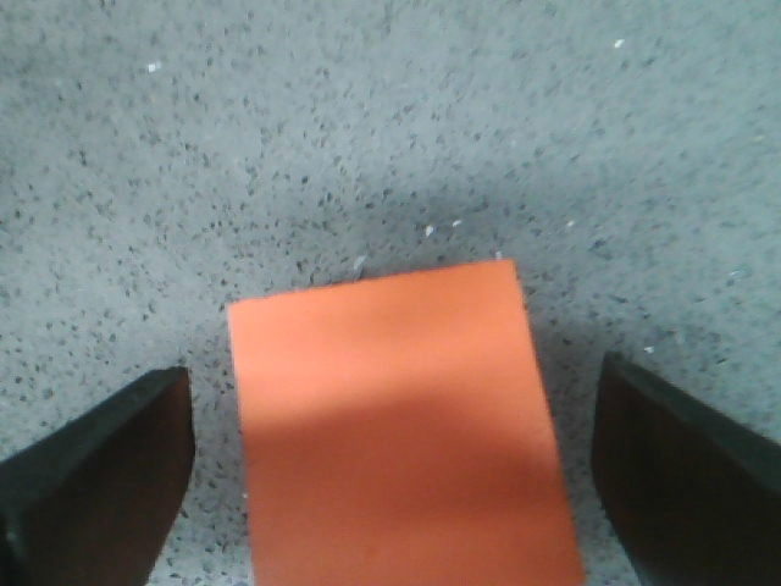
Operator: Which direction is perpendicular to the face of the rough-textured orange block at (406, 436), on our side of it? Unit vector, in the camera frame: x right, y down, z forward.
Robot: x=0.04, y=-0.26, z=-0.96
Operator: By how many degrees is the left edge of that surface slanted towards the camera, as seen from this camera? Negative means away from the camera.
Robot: 4
